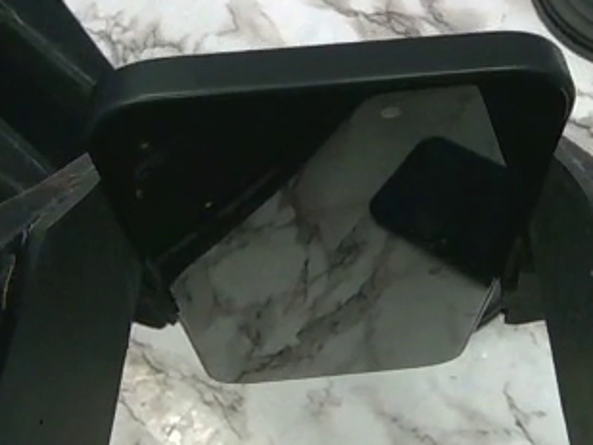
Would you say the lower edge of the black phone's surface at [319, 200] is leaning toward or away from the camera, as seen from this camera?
away from the camera
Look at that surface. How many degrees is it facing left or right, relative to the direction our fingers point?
right by 7°
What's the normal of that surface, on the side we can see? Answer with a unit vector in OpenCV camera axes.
[0.06, 0.87, -0.49]
